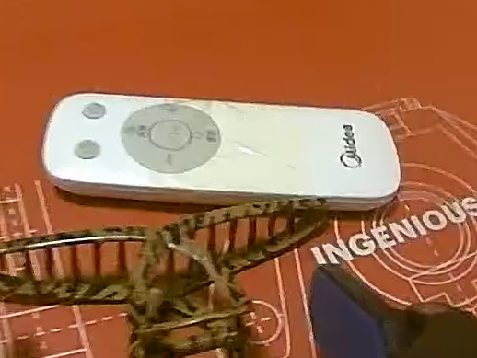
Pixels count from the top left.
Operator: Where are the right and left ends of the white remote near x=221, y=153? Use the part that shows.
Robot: x=401, y=161 and x=41, y=143
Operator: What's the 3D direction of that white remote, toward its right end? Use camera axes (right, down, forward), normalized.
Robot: x=0.99, y=0.05, z=0.10
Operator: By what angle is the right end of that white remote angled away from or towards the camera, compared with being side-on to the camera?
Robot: 5 degrees away from the camera
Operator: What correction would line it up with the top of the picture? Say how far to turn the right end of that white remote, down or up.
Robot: turn it 3 degrees up
